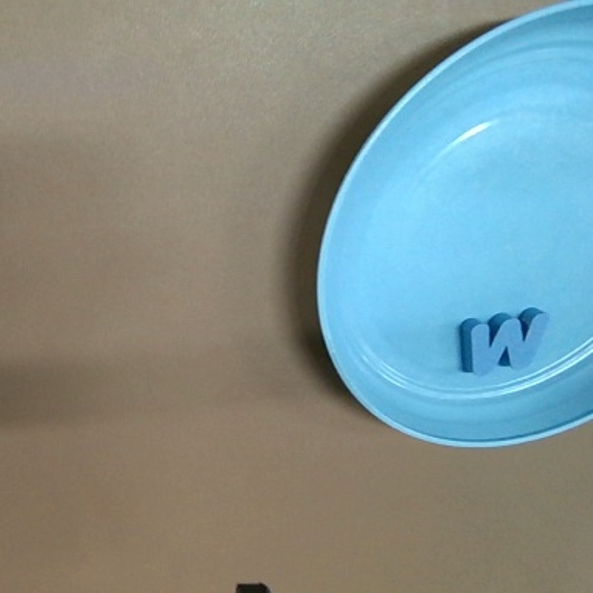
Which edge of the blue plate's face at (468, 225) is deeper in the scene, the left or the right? right
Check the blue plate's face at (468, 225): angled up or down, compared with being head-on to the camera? down
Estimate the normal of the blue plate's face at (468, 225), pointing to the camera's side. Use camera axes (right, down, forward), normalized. [0.33, 0.29, -0.90]
